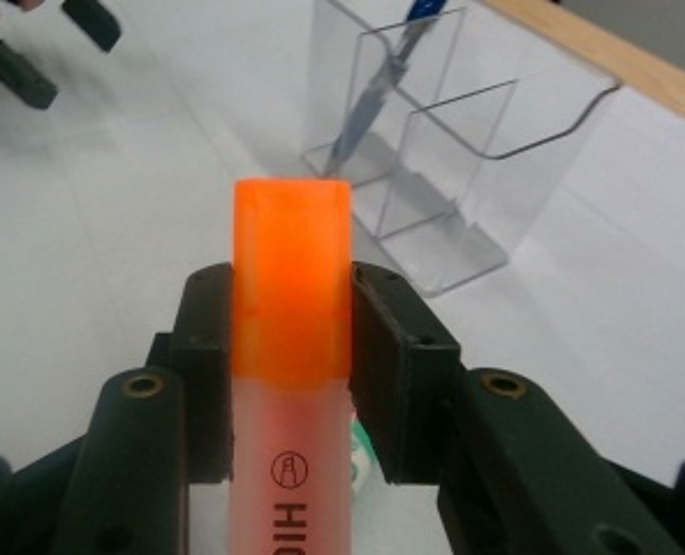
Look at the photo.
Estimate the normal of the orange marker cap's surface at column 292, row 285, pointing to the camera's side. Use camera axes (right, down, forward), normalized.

x=0.18, y=-0.05, z=-0.98

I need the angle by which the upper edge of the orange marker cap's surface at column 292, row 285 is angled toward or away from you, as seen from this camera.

Away by 2°.

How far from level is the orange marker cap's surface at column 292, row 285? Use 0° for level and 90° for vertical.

35°.

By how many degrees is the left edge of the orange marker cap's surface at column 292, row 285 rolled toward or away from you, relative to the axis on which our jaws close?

Away by 1°.

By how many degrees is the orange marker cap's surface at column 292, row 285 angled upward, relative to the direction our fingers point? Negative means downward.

21

